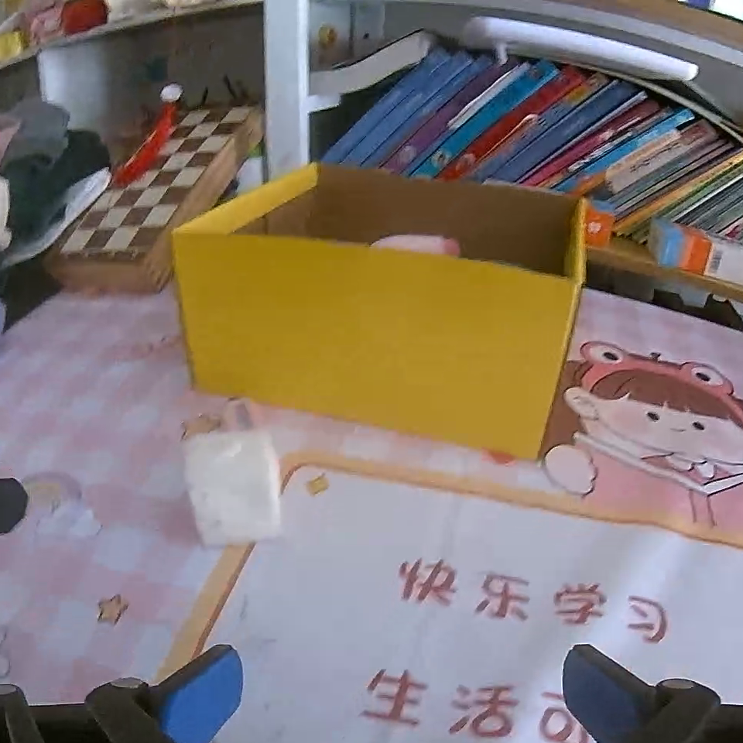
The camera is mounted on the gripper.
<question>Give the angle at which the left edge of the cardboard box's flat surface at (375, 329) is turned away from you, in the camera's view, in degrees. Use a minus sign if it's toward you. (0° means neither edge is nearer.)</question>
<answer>21</answer>
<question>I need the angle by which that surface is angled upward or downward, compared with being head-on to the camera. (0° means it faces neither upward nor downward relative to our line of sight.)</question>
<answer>28° down.</answer>
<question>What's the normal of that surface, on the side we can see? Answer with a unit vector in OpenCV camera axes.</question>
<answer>x=-0.32, y=0.51, z=-0.80</answer>
